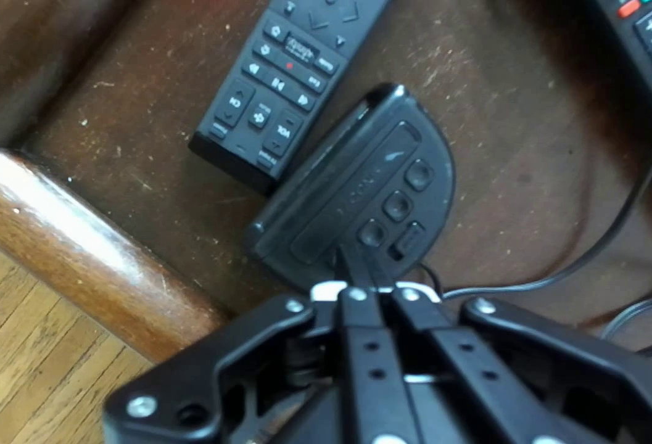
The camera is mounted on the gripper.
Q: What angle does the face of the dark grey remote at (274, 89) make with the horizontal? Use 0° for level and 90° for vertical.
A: 3 deg
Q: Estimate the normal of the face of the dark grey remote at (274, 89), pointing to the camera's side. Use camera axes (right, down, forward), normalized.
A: [0.12, 0.12, -0.98]
